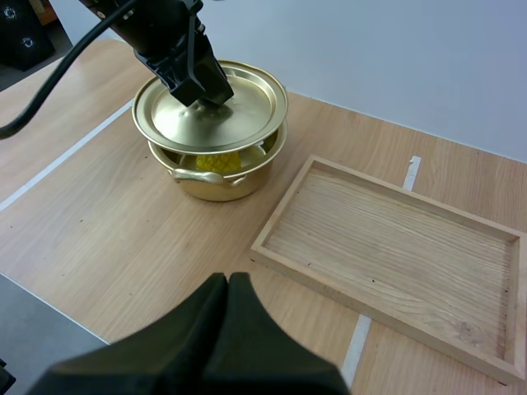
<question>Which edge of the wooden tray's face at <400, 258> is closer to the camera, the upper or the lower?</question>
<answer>Lower.</answer>
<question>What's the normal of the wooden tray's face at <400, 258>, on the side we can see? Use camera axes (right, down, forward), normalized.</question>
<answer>x=-0.01, y=-0.61, z=-0.79</answer>
